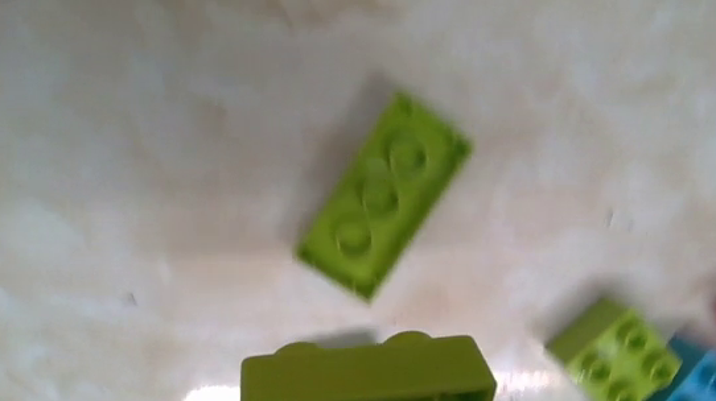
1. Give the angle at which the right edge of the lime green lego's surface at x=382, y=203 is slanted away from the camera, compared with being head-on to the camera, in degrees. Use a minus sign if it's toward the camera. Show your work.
Normal (right, down, forward): x=0.07, y=0.07, z=-1.00
Result: 6
